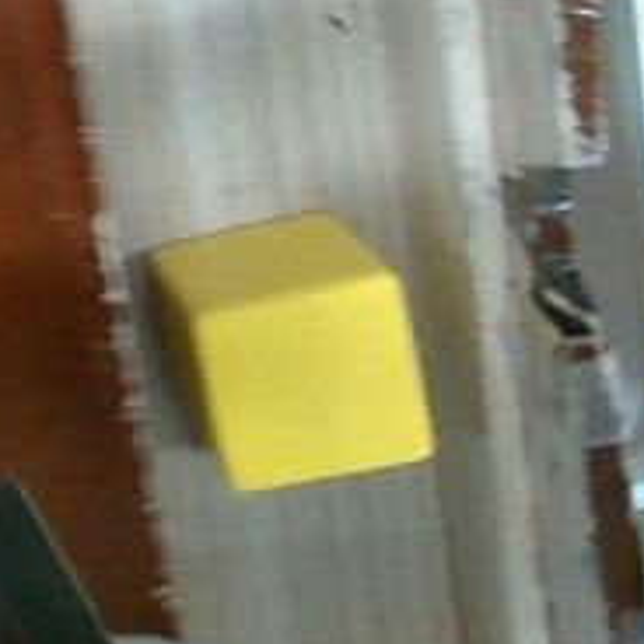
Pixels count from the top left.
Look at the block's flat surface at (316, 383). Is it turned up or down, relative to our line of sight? down
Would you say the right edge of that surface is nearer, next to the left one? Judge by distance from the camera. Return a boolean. false
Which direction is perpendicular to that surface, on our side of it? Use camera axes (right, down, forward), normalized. [0.27, 0.32, -0.91]
